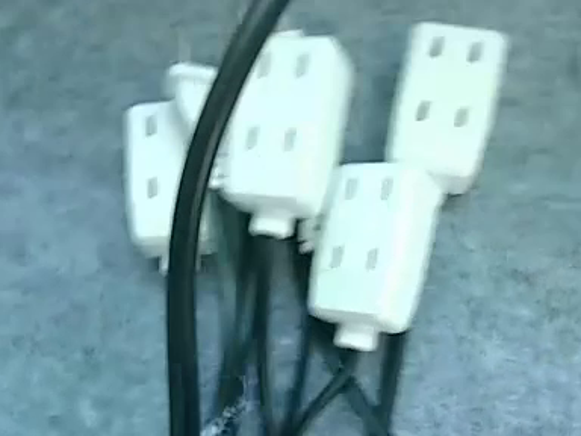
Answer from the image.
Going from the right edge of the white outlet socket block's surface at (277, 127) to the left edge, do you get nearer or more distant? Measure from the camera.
more distant
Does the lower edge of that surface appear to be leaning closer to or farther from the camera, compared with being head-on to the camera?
closer
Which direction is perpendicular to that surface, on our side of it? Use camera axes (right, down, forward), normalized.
(-0.17, -0.18, -0.97)
